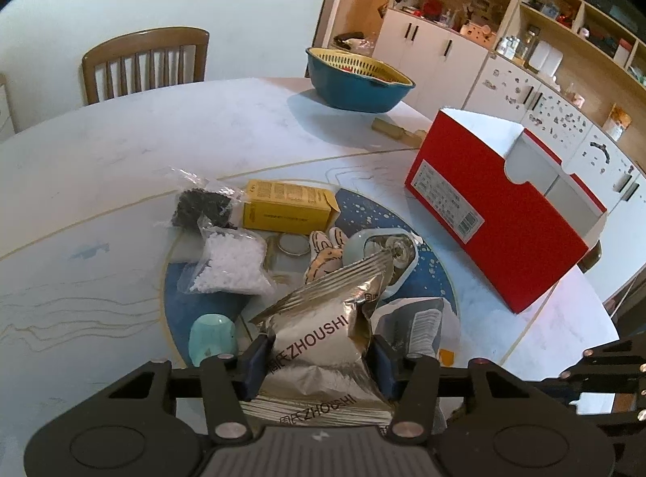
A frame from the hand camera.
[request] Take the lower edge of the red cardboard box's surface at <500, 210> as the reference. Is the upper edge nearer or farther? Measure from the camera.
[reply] Nearer
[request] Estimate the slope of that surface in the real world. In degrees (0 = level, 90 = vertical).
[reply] 90°
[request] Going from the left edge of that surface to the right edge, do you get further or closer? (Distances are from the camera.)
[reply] Closer
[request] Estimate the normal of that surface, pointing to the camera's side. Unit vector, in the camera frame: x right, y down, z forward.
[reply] (-0.83, 0.25, -0.49)
